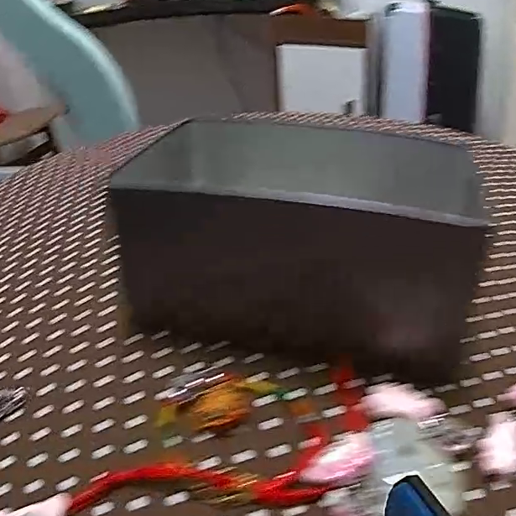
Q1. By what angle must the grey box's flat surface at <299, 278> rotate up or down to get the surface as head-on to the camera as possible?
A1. Turn it 32 degrees up.

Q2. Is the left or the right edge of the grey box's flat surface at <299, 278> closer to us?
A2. Right.

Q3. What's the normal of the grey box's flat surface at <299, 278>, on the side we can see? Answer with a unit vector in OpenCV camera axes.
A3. [-0.28, 0.49, -0.83]

